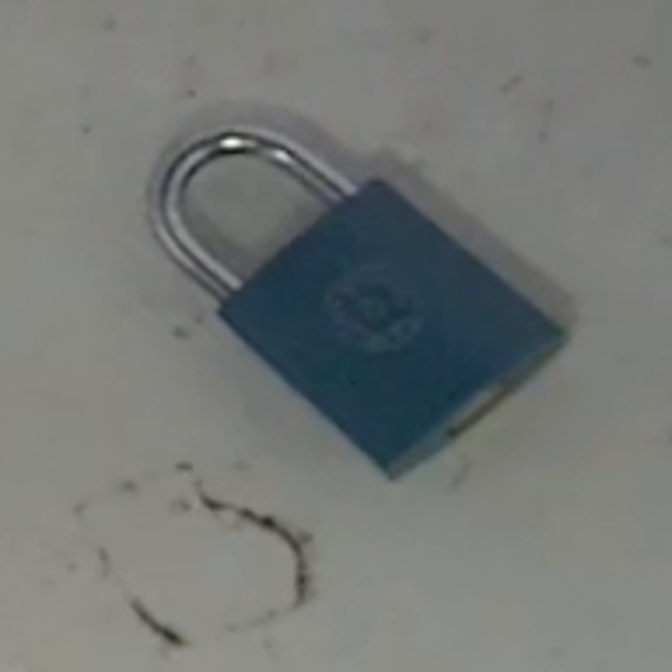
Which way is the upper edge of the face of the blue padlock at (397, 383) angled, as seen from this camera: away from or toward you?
Away from me
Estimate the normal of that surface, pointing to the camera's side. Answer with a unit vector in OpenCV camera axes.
x=-0.07, y=-0.19, z=-0.98
